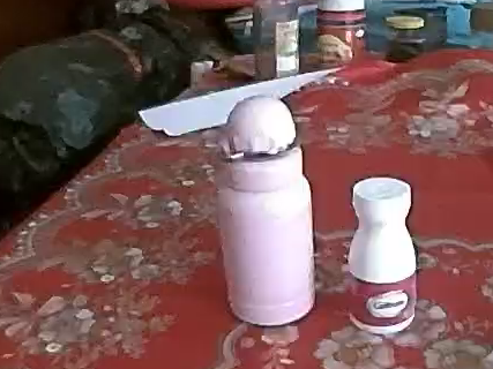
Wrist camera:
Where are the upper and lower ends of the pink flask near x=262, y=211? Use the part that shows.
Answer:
x=255, y=97 and x=272, y=326
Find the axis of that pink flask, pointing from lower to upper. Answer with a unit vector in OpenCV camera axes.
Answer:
[-0.08, -0.95, -0.32]
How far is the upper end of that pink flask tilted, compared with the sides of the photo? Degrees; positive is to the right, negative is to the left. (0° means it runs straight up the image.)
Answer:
-4
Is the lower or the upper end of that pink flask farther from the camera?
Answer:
Lower.
